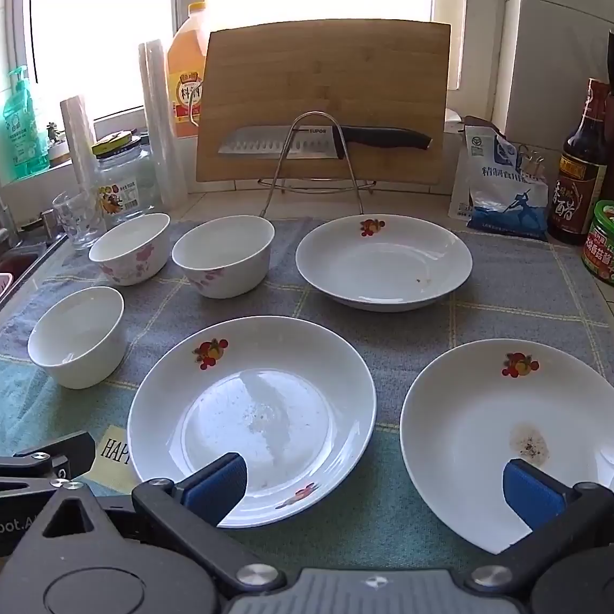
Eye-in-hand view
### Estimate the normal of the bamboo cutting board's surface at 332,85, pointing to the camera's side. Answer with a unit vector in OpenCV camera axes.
x=-0.22, y=0.25, z=-0.94

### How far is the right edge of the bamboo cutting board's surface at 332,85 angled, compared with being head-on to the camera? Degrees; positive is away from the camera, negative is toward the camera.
-10

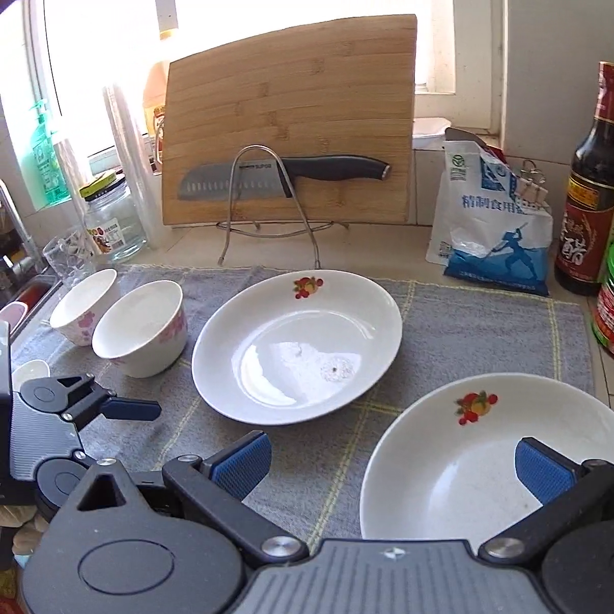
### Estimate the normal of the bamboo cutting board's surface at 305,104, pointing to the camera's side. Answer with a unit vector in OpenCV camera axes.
x=-0.42, y=0.27, z=-0.87

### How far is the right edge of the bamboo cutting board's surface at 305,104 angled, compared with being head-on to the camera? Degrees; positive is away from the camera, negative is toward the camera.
-26

